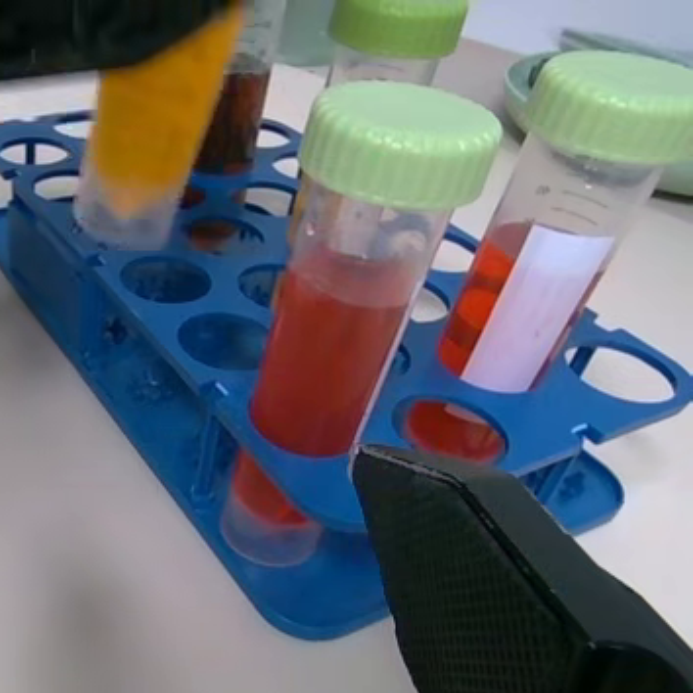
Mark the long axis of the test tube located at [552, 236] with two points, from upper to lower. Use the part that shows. [643, 55] and [478, 387]
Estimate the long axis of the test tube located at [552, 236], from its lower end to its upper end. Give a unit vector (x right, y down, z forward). [0.21, -0.78, -0.59]
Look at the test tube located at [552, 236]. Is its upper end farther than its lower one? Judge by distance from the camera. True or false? False
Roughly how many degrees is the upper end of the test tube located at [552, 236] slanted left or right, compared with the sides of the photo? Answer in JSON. {"direction": "right", "degrees": 26}
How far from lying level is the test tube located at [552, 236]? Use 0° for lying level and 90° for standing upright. 86°
